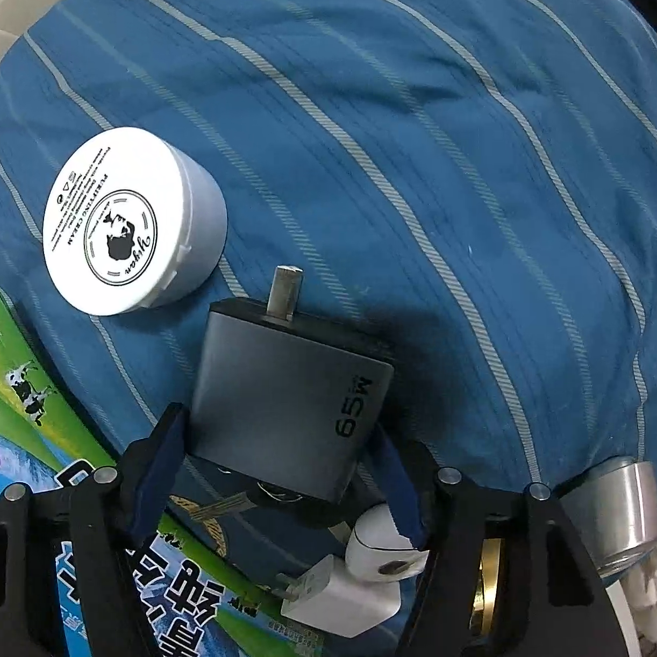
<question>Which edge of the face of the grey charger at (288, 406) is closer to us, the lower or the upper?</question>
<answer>The upper edge</answer>
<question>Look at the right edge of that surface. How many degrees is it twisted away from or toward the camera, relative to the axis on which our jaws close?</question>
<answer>10° toward the camera</answer>
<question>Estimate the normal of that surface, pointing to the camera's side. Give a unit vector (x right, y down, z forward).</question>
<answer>[-0.02, 0.08, -1.00]</answer>
